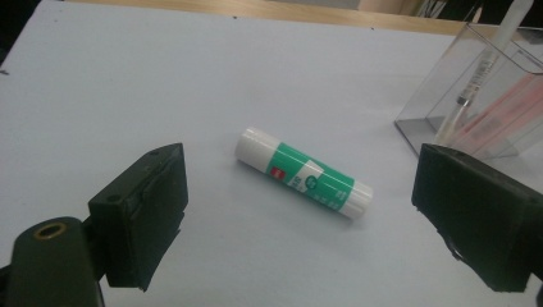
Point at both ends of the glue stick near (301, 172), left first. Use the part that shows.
(240, 139) and (367, 208)
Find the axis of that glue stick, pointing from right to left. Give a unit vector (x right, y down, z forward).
[-0.87, -0.47, 0.13]
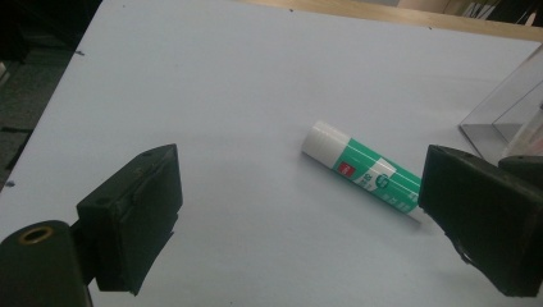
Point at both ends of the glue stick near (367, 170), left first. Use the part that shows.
(308, 133) and (435, 213)
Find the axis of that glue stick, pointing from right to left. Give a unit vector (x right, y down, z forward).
[-0.82, -0.54, 0.20]
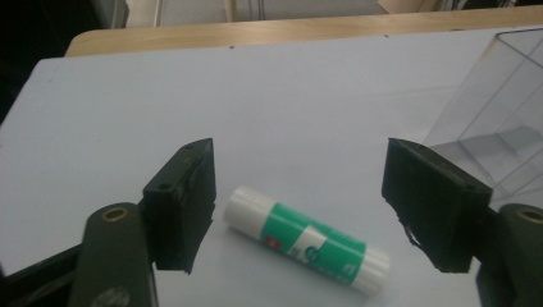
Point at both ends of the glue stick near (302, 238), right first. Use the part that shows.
(386, 278) and (228, 202)
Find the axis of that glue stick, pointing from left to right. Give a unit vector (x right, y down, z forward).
[0.89, 0.37, -0.25]
